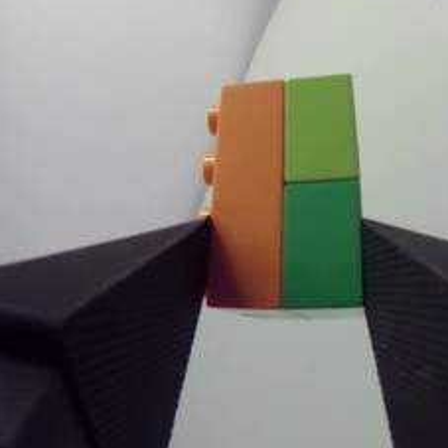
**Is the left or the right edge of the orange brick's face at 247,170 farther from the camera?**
Left

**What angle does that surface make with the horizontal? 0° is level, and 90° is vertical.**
50 deg

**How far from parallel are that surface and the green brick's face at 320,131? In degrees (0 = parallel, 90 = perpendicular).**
0 deg

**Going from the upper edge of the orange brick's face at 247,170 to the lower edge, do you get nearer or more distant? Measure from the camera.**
Nearer

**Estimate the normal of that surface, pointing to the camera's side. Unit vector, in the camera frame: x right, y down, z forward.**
x=-0.28, y=-0.18, z=-0.94

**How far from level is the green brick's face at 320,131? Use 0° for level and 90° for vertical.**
50 deg

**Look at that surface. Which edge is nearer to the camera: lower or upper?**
Lower

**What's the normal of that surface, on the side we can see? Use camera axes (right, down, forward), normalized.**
x=-0.28, y=-0.17, z=-0.94

